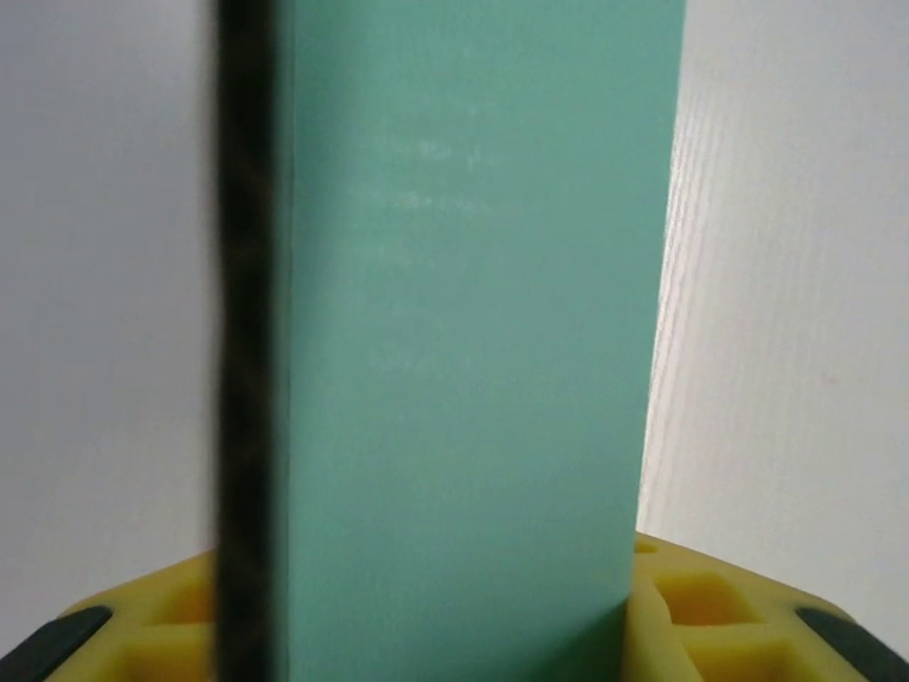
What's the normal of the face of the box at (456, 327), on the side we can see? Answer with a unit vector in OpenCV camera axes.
x=0.23, y=0.11, z=-0.97
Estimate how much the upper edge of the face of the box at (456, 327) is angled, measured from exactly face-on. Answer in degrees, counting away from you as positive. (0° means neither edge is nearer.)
-5
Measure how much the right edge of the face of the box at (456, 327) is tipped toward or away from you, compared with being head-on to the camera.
14° away.
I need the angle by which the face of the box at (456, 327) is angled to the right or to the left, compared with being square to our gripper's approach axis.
15° right.
